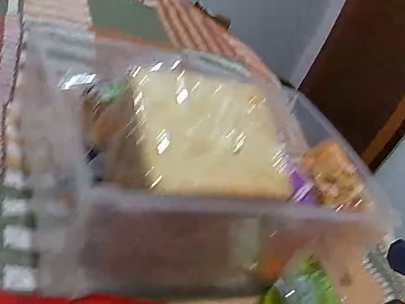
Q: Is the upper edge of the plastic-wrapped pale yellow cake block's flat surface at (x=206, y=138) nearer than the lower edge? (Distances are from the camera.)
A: no
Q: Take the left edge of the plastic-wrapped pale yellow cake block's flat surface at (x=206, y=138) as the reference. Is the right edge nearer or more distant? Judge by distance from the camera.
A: more distant
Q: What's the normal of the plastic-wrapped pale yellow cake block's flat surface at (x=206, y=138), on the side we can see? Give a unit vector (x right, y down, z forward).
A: x=0.56, y=-0.39, z=-0.73
